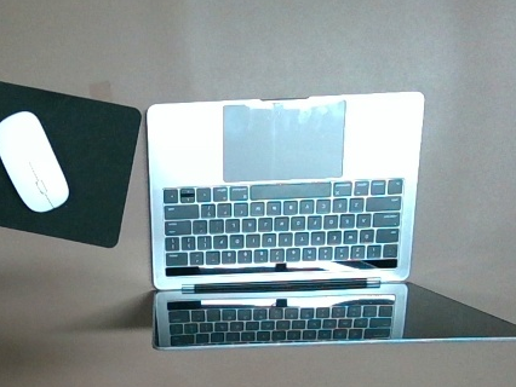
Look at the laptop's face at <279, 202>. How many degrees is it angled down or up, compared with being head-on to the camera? down by 3 deg
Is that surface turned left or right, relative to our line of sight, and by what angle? right by 15 deg
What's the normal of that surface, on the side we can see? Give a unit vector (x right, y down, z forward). (0.22, 0.03, -0.98)
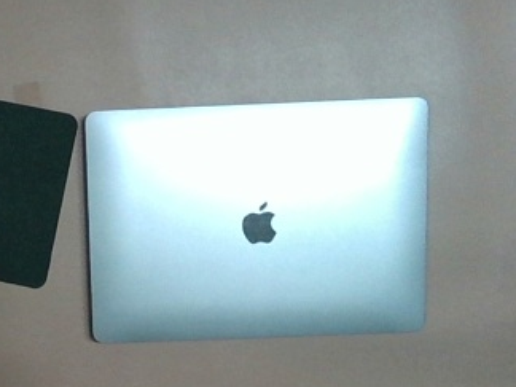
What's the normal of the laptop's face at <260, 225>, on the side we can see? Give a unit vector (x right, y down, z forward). (0.30, 0.02, -0.95)
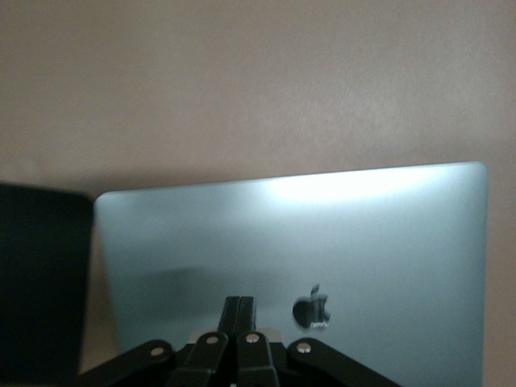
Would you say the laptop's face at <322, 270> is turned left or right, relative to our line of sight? right
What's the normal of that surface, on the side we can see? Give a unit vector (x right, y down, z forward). (0.08, 0.11, -0.99)
